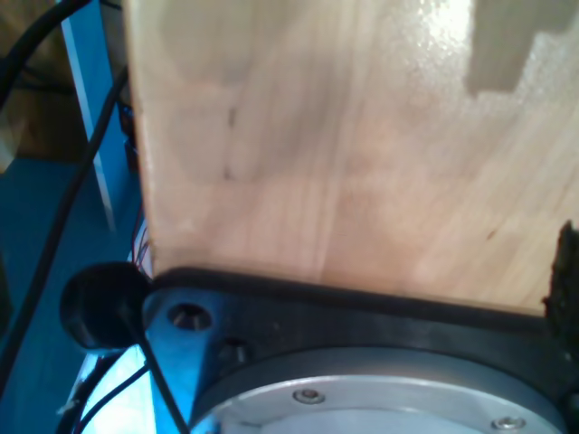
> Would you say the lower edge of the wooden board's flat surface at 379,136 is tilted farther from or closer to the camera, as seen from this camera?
farther from the camera
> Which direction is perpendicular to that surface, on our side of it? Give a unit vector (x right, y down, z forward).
x=-0.08, y=0.68, z=-0.73
